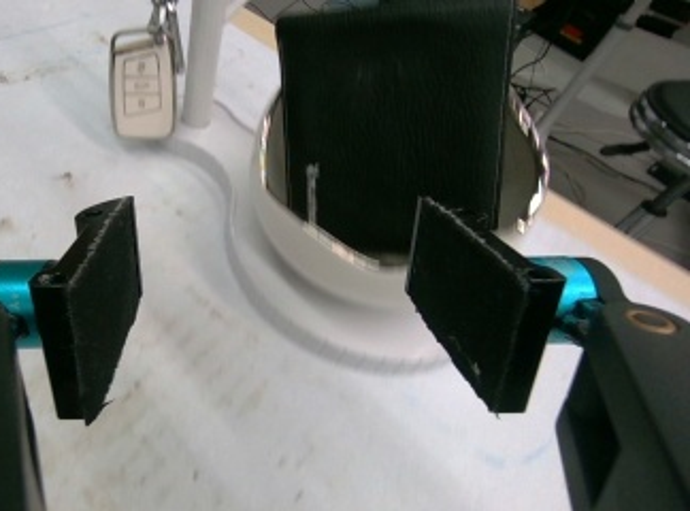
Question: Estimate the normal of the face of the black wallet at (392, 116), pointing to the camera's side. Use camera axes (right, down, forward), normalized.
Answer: (-0.21, 0.28, -0.94)

